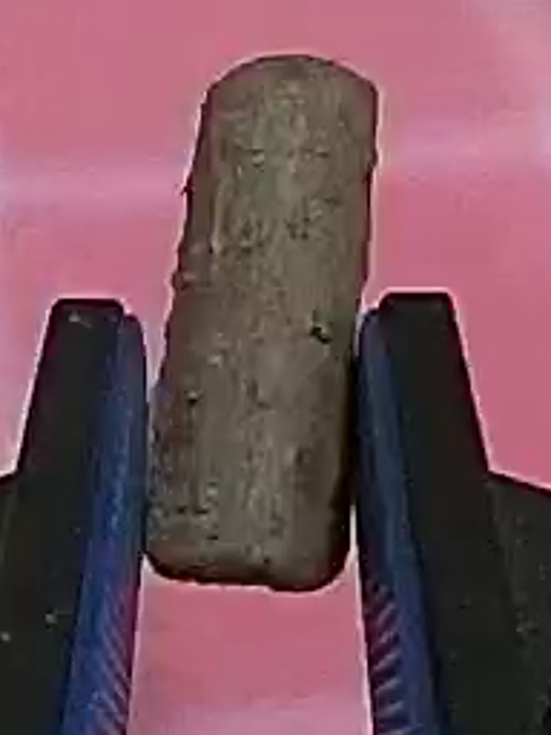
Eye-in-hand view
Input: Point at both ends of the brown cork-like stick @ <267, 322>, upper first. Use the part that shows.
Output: <298, 54> and <235, 588>
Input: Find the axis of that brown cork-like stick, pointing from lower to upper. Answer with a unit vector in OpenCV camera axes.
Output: x=0.08, y=-0.77, z=0.63
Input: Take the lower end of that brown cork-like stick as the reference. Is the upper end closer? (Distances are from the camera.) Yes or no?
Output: No.
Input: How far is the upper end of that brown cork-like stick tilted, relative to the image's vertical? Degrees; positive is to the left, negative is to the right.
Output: -7
